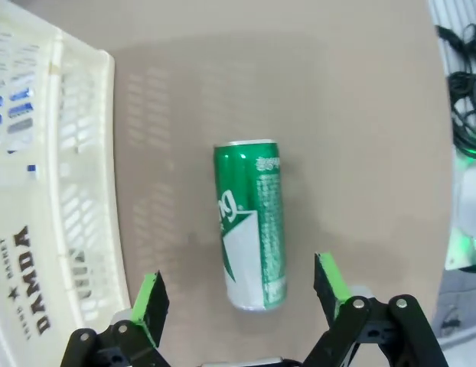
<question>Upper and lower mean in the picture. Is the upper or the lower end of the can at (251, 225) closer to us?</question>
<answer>The upper end</answer>
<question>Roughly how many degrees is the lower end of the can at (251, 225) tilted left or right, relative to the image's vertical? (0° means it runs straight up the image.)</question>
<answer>Right by 4 degrees</answer>
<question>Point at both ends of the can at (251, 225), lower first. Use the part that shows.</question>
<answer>(257, 311) and (245, 140)</answer>
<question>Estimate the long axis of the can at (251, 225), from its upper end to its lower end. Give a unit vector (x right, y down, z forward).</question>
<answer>x=0.08, y=0.99, z=0.09</answer>
